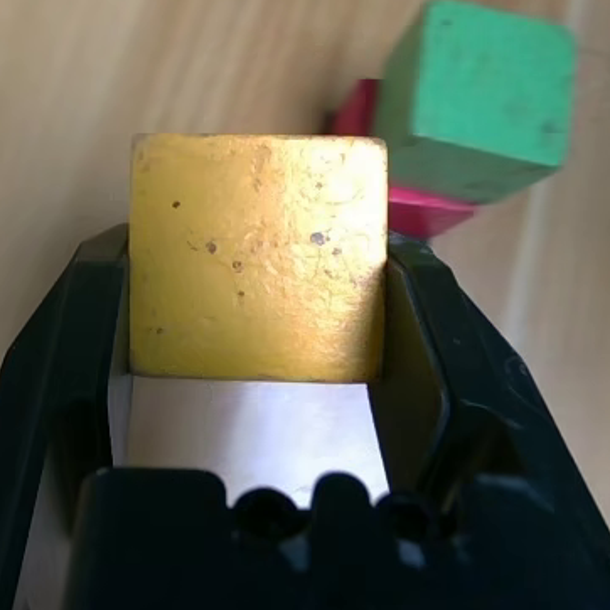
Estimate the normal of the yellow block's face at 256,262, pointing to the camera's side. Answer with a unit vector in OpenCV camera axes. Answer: [0.12, 0.09, -0.99]
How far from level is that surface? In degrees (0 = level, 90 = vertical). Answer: 13 degrees
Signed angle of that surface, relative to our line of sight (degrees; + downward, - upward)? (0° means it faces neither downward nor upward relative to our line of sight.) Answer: 2
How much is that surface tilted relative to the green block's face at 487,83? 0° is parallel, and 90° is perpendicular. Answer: 11 degrees
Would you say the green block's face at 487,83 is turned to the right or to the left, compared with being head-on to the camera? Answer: right
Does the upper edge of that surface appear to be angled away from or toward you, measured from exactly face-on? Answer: away
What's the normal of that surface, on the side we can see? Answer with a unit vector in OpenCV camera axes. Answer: [0.16, -0.09, -0.98]
